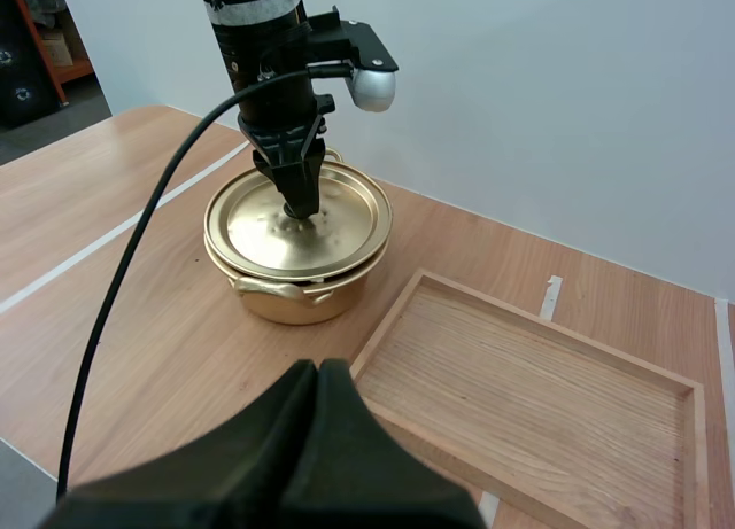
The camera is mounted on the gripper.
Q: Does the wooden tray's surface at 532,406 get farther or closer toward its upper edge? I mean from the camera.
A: Farther
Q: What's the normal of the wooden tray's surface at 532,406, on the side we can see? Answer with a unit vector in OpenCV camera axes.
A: x=0.06, y=-0.71, z=-0.70
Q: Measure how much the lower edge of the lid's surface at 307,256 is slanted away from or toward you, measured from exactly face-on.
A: 47 degrees toward
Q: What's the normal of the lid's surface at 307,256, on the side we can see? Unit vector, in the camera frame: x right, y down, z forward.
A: x=0.06, y=-0.72, z=-0.69
